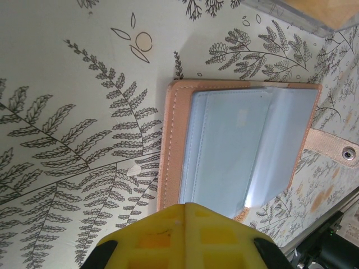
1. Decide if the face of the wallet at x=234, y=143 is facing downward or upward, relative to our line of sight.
Downward.
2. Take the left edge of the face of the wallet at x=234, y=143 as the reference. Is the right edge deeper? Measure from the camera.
Yep.
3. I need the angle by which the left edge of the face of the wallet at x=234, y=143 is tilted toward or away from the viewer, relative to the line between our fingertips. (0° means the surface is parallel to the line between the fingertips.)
Toward the viewer by 36 degrees.
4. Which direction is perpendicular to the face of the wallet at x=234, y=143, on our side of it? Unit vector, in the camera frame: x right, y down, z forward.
[0.57, 0.33, -0.75]
